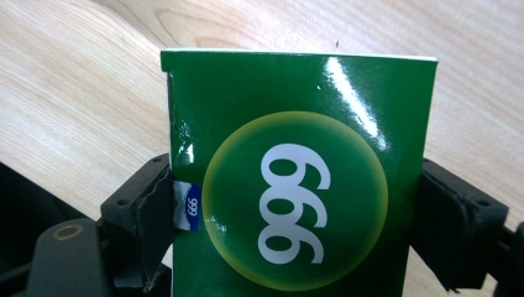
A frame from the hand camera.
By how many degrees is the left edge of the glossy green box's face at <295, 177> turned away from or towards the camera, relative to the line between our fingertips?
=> 3 degrees away
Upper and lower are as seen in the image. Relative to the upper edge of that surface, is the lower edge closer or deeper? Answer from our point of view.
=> Deeper
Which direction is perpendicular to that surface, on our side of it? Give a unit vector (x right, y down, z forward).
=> x=-0.04, y=0.16, z=-0.99
